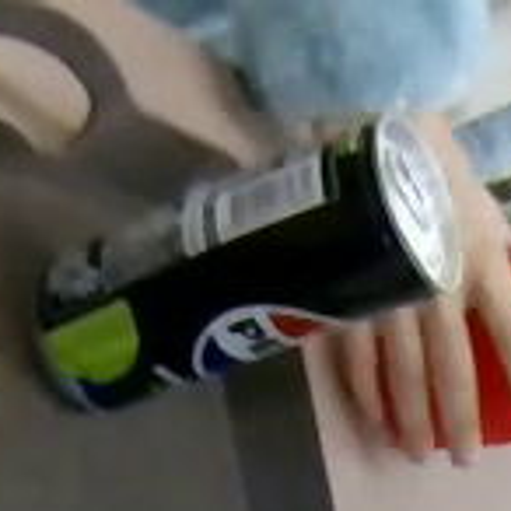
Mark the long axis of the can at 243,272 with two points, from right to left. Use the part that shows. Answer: 453,200 and 38,356
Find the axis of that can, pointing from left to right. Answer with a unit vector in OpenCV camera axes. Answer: x=0.87, y=-0.32, z=-0.36
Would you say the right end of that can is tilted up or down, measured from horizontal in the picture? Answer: Up
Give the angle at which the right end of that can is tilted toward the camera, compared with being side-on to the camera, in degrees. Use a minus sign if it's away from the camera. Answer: 23
